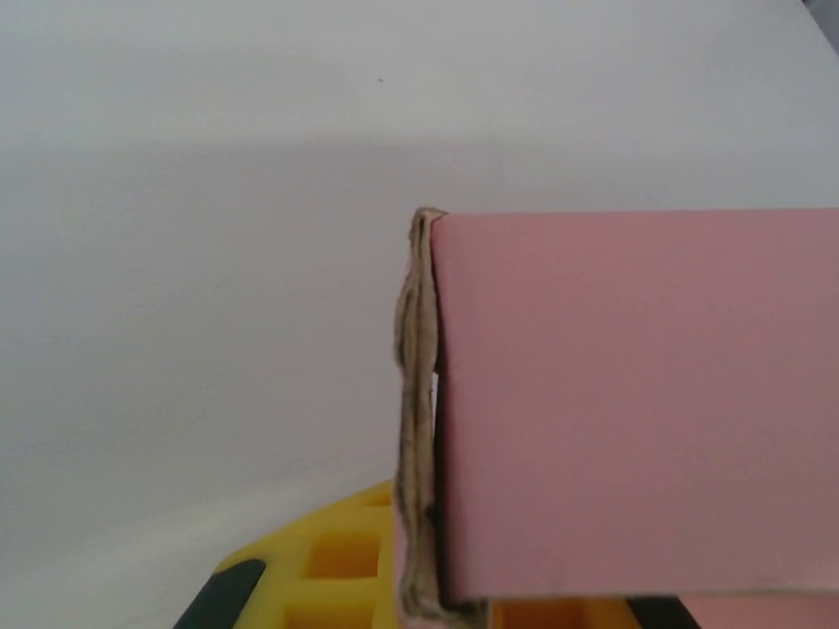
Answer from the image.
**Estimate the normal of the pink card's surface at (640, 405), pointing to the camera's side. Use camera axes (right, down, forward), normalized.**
[0.02, -0.39, -0.92]

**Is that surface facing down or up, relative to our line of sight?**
up

